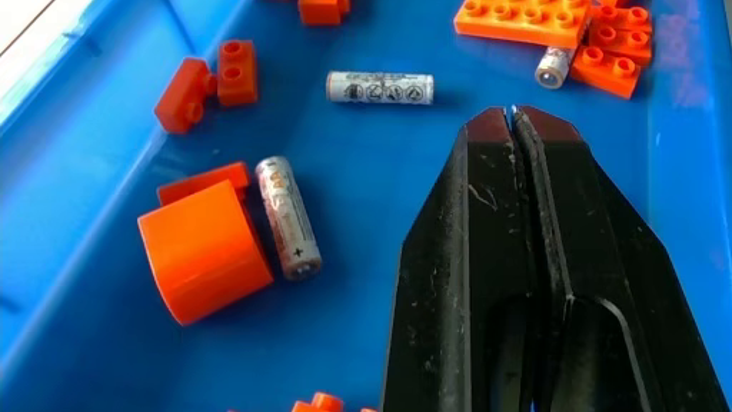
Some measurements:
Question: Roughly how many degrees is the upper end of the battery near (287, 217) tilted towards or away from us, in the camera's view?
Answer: 26 degrees away

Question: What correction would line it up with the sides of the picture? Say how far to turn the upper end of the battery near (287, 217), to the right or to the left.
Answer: Turn it 18 degrees right

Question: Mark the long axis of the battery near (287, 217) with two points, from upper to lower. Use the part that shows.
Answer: (268, 158) and (306, 277)

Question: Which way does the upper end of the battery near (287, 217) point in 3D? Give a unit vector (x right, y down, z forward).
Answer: [-0.35, -0.84, 0.40]

